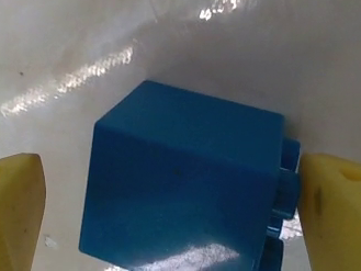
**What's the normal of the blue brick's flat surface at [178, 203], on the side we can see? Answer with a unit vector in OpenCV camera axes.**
(-0.24, 0.38, -0.90)

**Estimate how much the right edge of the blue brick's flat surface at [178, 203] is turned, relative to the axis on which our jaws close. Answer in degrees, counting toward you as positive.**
16

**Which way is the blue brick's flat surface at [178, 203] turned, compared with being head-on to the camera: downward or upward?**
downward

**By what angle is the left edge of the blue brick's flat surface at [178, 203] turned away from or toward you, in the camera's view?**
away from me by 16 degrees

